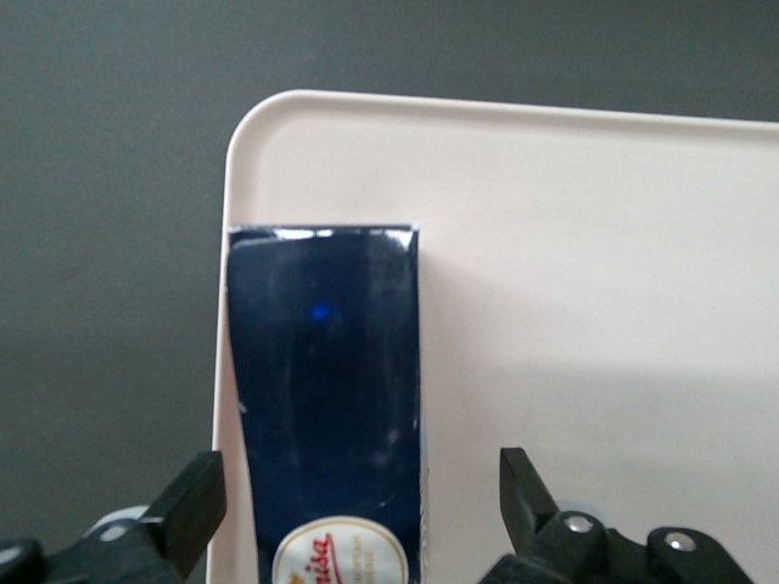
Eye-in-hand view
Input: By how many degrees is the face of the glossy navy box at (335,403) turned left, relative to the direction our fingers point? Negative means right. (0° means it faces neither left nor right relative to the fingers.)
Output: -1
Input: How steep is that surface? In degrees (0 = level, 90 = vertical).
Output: 3°
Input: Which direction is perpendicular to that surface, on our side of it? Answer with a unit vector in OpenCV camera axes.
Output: [0.02, 0.06, -1.00]
